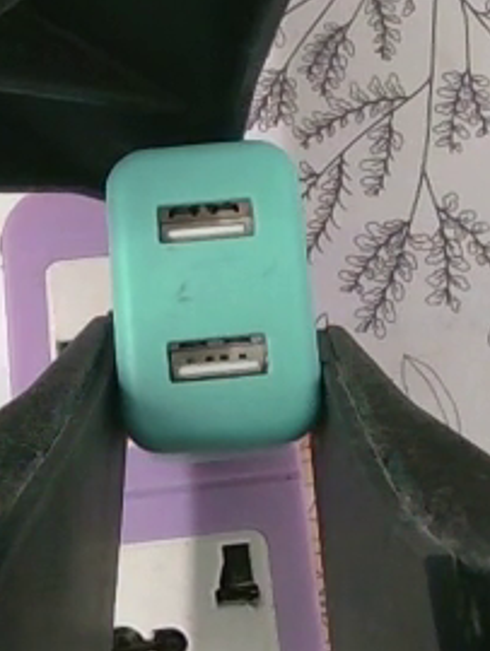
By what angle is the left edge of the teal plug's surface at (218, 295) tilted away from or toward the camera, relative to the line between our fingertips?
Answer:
2° away
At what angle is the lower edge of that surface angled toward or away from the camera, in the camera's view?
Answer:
11° toward
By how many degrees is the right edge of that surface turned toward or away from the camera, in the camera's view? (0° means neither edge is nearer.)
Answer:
3° toward
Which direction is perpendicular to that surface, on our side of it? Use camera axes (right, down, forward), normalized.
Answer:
x=-0.02, y=-0.16, z=-0.99
